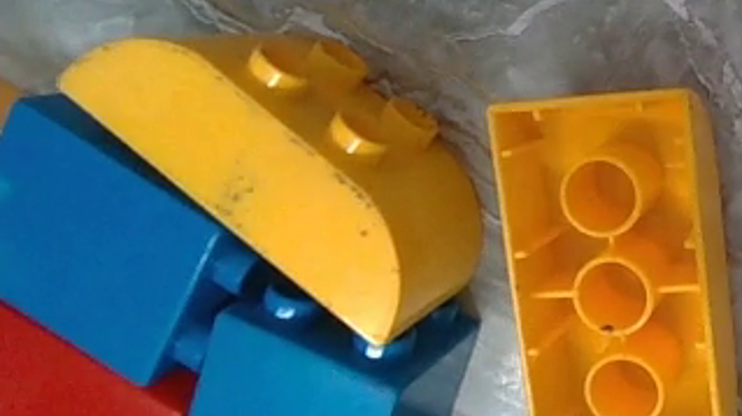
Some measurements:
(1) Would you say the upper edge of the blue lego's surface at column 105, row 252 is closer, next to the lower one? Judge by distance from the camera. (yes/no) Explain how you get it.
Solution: Normal (right, down, forward): [-0.48, 0.21, -0.85]
Result: Yes.
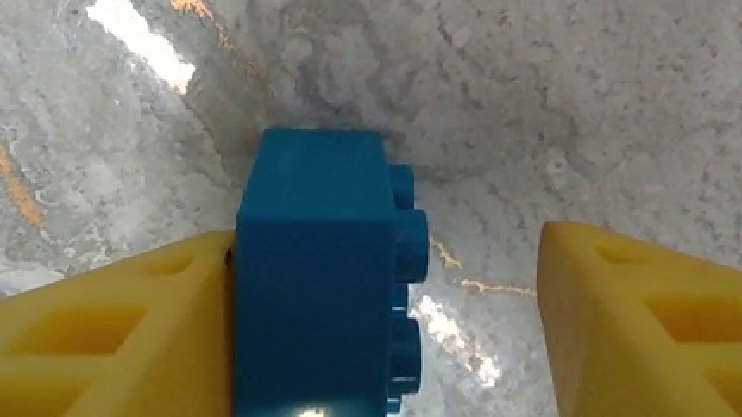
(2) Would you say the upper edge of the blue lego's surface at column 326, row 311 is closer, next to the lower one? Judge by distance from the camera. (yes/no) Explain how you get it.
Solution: Normal (right, down, forward): [0.02, 0.31, -0.95]
Result: Yes.
